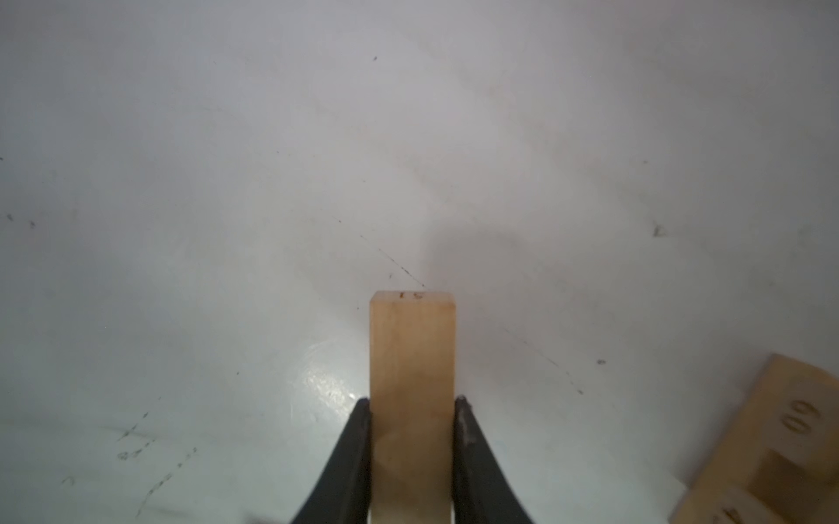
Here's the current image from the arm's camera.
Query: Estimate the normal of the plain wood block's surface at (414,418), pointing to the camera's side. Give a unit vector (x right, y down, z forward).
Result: [0.04, 0.01, -1.00]
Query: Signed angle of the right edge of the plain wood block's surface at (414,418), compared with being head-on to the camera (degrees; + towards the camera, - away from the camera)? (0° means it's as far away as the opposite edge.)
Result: -1
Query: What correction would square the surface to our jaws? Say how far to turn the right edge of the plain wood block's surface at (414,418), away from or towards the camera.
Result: 0°
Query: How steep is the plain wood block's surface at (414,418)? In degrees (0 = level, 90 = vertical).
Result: 8°
